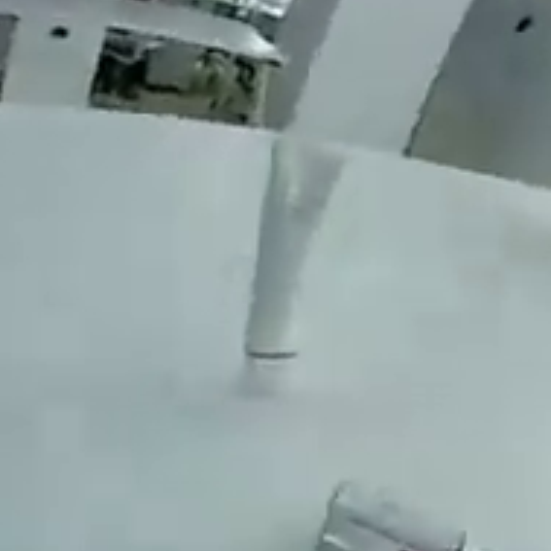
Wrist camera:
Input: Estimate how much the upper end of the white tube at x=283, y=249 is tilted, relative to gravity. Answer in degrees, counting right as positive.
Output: -2
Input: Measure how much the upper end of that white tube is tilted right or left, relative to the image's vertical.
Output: 12 degrees right.
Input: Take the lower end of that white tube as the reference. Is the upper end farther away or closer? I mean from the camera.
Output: Closer.
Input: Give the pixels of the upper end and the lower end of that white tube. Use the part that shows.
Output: x=311, y=140 and x=264, y=361
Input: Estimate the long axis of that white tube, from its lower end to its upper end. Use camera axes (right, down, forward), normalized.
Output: (0.18, -0.91, -0.37)
